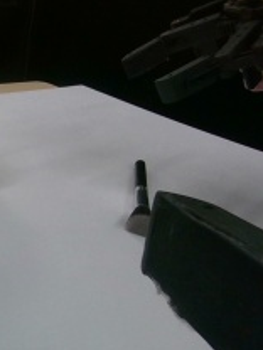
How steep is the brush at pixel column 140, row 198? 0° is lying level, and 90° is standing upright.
2°
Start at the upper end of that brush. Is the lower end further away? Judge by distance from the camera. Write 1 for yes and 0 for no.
0
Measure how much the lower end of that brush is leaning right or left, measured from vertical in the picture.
2° left
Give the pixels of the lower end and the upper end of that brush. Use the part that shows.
column 139, row 235 and column 141, row 160
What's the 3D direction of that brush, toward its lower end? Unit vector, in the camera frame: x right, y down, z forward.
x=-0.03, y=0.36, z=-0.93
